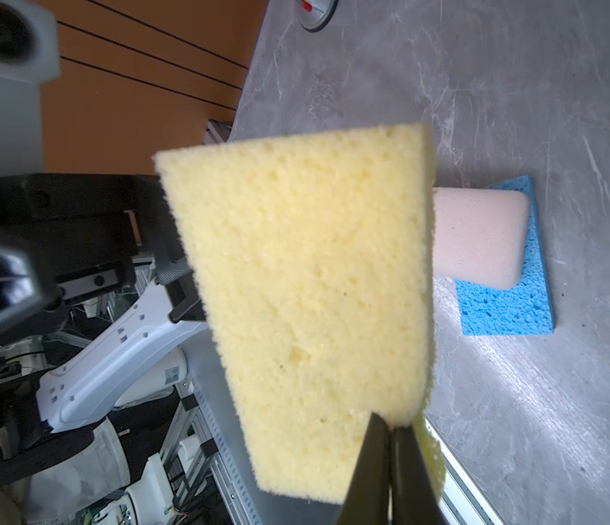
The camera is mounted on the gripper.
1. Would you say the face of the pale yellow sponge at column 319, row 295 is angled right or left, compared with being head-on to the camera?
left
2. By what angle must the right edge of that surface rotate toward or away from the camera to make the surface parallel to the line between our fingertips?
turn it 12° away from the camera
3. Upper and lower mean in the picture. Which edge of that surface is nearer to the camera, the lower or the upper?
the upper edge
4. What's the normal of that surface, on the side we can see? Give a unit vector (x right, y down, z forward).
x=-0.45, y=0.31, z=-0.84
